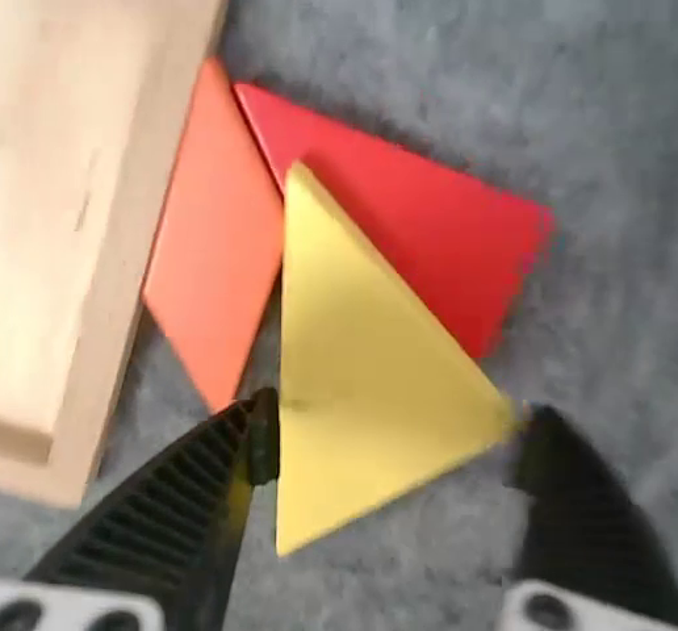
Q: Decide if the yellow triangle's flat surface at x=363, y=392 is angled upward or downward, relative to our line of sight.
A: down
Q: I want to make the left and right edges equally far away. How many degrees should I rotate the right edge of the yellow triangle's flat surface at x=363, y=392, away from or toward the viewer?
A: turn it 13° away from the viewer
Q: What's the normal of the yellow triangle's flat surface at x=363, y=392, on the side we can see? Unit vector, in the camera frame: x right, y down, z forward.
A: (-0.22, 0.42, -0.88)
